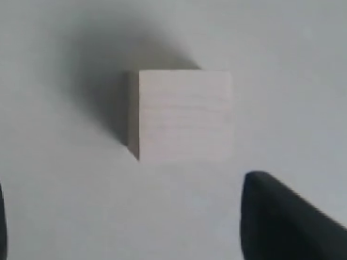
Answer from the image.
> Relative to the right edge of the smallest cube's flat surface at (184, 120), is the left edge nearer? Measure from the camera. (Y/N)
Y
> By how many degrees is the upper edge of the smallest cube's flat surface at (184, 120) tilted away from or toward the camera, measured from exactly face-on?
toward by 7 deg
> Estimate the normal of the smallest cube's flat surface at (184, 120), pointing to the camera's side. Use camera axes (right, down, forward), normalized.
x=0.22, y=0.14, z=-0.97
